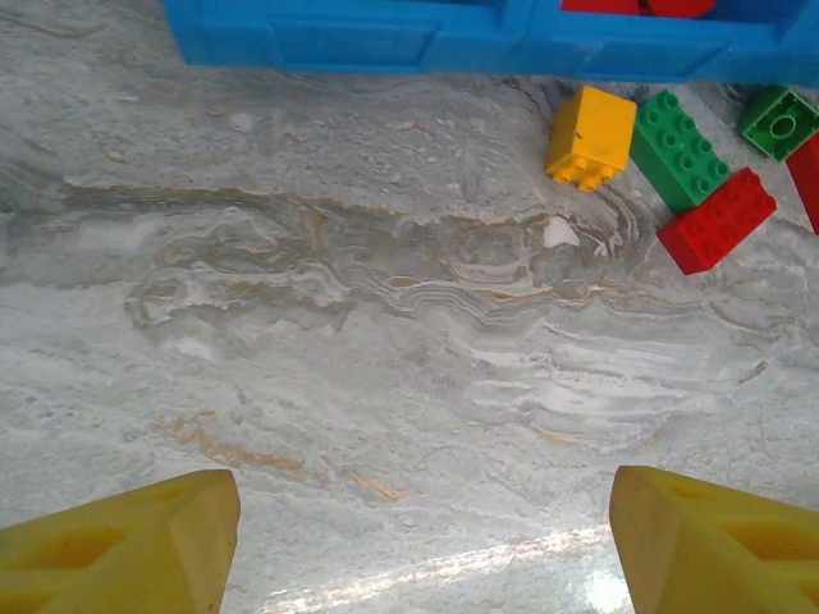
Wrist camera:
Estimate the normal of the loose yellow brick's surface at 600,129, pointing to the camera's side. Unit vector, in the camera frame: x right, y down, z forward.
(0.16, -0.07, -0.98)
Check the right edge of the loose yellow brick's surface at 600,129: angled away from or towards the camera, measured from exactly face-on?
Away.
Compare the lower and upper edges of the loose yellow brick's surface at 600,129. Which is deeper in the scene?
Upper.
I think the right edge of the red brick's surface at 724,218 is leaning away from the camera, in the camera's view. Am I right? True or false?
True.
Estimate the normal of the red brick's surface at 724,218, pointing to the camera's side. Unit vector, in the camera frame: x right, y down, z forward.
(0.17, -0.08, -0.98)
